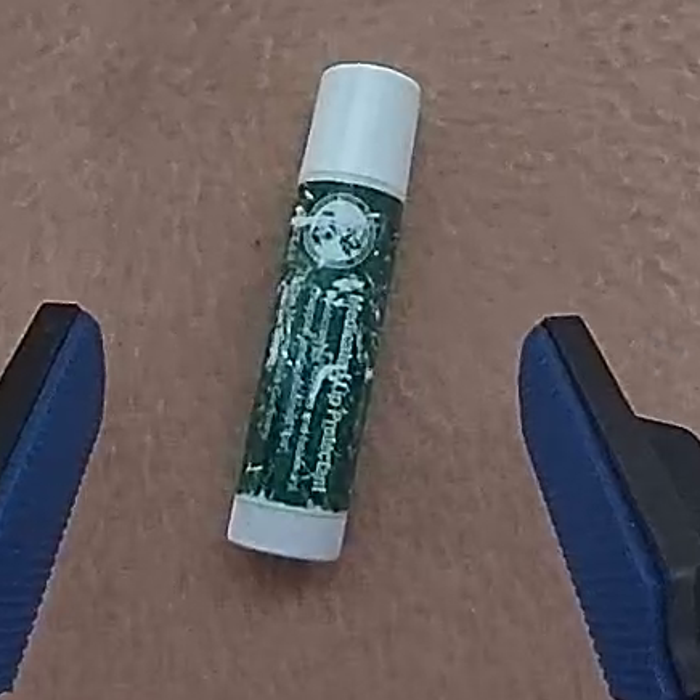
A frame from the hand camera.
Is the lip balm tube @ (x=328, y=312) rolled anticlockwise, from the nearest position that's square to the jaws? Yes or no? No.
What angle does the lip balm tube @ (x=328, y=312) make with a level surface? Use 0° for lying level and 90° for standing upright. 1°.
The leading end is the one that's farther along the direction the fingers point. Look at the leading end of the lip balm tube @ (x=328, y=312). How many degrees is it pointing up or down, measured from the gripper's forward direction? 52° up.
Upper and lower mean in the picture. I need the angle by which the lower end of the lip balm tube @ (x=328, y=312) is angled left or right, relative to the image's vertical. 11° left.
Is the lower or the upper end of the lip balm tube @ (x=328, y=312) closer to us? Lower.
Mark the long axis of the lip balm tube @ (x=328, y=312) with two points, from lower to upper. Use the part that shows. (x=279, y=559) and (x=374, y=63)
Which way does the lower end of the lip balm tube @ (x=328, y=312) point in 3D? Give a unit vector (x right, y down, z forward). (-0.18, 0.98, -0.12)
